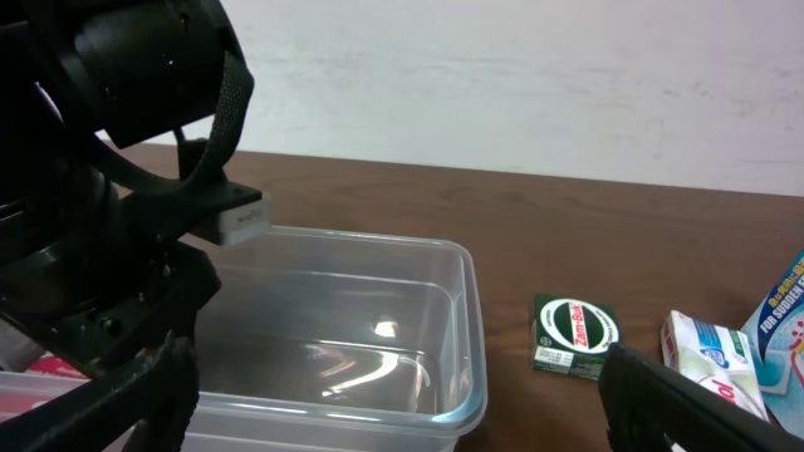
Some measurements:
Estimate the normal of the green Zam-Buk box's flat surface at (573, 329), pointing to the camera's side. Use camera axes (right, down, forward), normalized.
(0.02, -0.82, -0.57)
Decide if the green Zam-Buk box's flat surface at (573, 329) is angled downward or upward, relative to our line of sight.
Up
